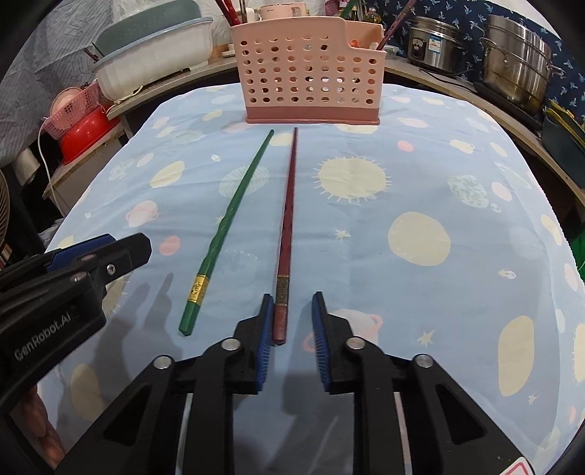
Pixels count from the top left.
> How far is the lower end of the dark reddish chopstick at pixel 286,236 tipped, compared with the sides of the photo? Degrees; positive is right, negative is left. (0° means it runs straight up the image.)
-5
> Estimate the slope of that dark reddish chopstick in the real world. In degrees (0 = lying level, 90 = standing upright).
1 degree
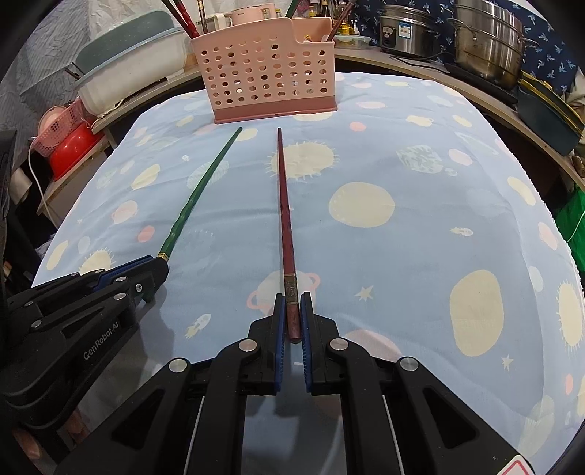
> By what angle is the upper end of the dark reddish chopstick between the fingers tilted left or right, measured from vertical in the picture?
left by 5 degrees
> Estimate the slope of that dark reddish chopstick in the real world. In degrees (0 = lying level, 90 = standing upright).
1 degree
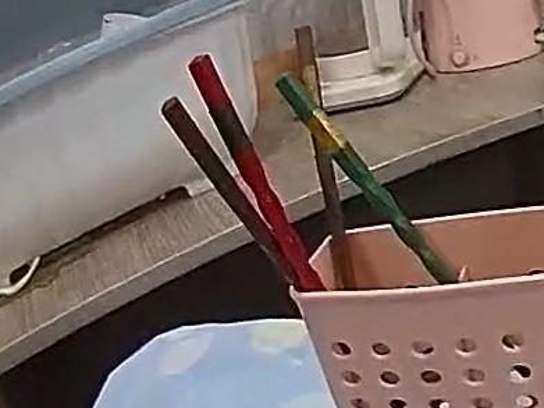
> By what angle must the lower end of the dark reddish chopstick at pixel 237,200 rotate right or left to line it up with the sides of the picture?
turn it left by 37 degrees
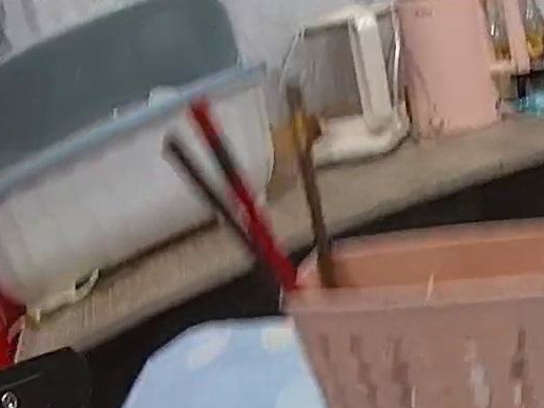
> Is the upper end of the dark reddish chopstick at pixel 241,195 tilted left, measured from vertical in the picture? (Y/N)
Y
